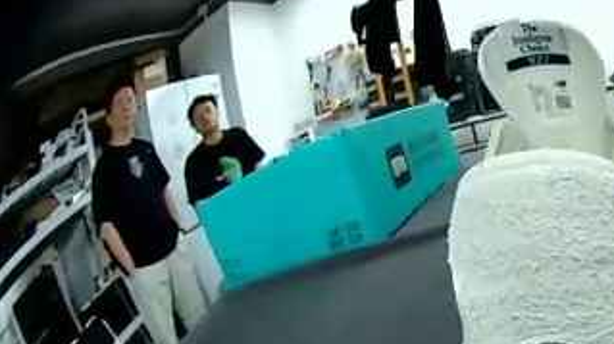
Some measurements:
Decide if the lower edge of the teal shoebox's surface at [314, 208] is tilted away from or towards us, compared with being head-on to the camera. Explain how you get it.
Normal (right, down, forward): [-0.57, 0.26, -0.78]
Result: Away from us.
